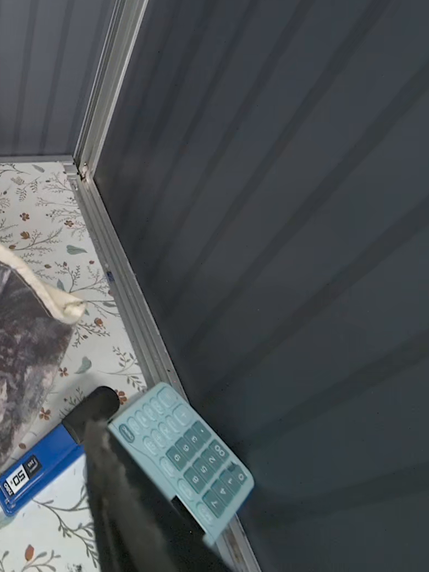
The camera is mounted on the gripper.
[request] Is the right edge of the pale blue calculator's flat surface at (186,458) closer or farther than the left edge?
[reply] farther
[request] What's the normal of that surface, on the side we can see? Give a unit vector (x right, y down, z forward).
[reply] [0.51, -0.66, -0.54]
